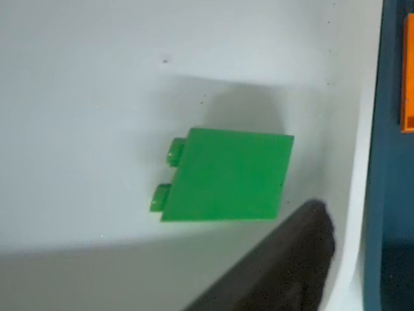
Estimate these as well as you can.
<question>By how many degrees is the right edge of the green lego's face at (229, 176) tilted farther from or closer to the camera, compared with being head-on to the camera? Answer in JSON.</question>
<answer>{"direction": "closer", "degrees": 2}</answer>
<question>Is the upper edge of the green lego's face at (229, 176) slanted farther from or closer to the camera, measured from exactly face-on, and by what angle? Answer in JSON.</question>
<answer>{"direction": "farther", "degrees": 3}</answer>
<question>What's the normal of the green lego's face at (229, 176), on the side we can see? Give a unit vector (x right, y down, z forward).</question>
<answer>x=-0.07, y=-0.09, z=-0.99</answer>
